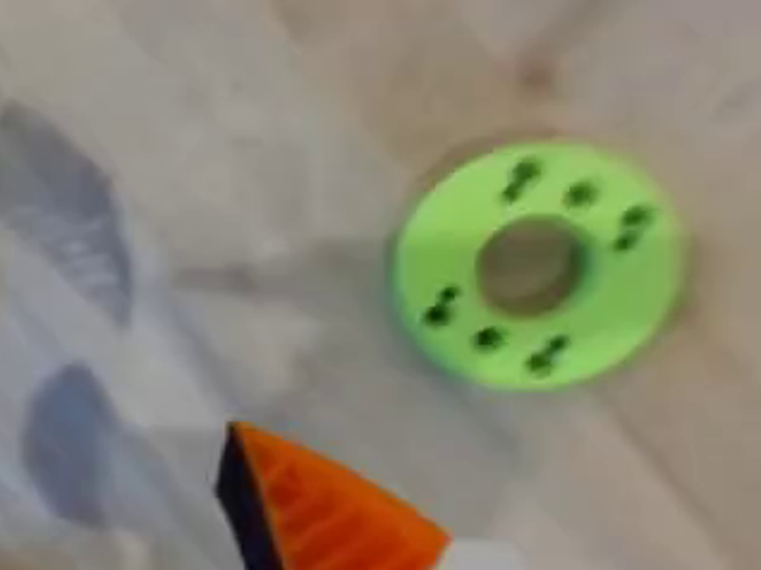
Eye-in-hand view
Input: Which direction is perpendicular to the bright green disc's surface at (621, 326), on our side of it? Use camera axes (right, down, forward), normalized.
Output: [0.08, 0.04, -1.00]
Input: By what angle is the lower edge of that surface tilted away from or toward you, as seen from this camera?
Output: 5° away
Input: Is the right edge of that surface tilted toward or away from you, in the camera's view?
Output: Away
